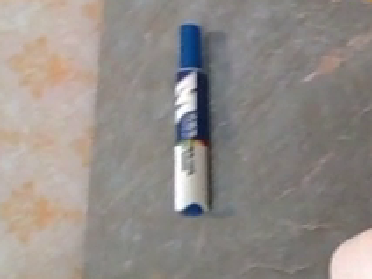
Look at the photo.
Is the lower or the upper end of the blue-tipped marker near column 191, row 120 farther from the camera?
upper
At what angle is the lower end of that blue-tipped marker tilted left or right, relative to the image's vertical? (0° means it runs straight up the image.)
0 degrees
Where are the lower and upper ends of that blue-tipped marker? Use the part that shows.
column 191, row 215 and column 191, row 24
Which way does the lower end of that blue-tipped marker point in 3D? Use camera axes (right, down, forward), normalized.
[-0.01, 0.95, -0.32]
